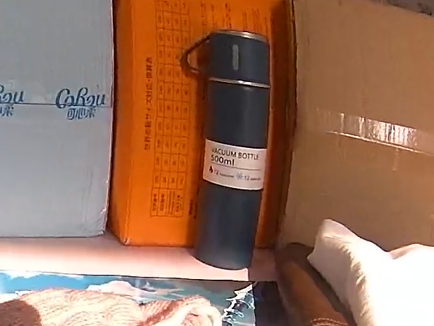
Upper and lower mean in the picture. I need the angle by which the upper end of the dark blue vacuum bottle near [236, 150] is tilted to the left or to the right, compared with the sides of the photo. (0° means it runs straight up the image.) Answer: right by 4 degrees
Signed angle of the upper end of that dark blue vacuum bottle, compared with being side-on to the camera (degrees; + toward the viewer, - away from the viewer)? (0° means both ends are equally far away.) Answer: 6
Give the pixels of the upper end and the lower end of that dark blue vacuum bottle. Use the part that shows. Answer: [237, 31] and [222, 268]
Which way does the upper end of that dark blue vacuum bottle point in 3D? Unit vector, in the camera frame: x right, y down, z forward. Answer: [0.10, -0.99, -0.14]
